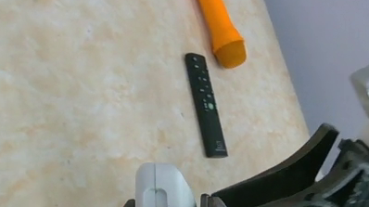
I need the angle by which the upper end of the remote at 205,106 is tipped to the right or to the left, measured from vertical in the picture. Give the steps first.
Ends: upper 192,52; lower 216,158
Result: 13 degrees left
